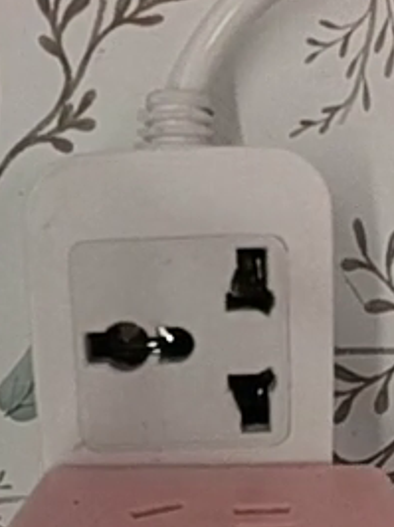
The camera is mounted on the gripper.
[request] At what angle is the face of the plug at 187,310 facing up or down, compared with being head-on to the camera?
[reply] 7 degrees down
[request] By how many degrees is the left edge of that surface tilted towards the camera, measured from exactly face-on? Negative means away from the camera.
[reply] -1
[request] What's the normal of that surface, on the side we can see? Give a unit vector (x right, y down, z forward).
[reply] x=-0.01, y=0.06, z=-1.00
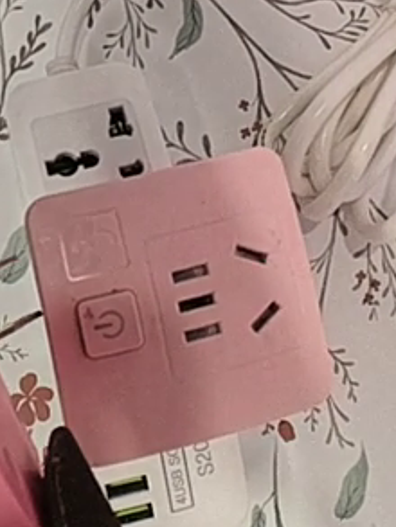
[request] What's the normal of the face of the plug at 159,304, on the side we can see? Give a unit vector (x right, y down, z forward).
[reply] x=0.23, y=-0.07, z=-0.97
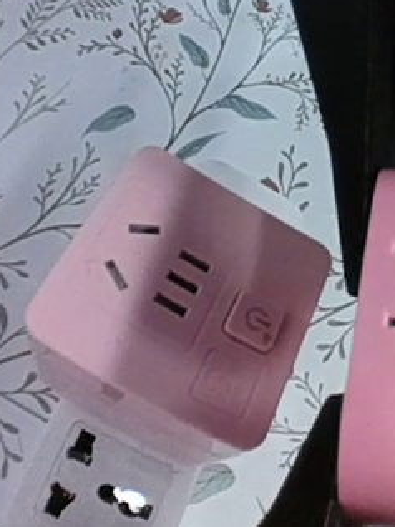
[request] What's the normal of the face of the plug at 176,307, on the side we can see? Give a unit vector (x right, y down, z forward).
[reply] x=0.19, y=-0.37, z=-0.91
